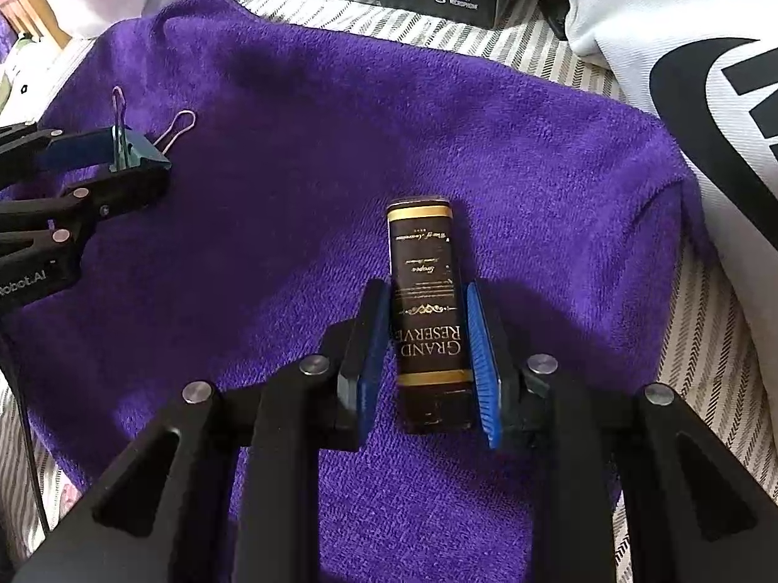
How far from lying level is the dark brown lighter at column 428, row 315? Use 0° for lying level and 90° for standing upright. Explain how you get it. Ends: upper column 418, row 197; lower column 439, row 432
Axis, lower to upper (right, down, forward): x=-0.05, y=-0.97, z=0.24
Up: x=-0.15, y=-0.21, z=-0.97
Result: 1 degree
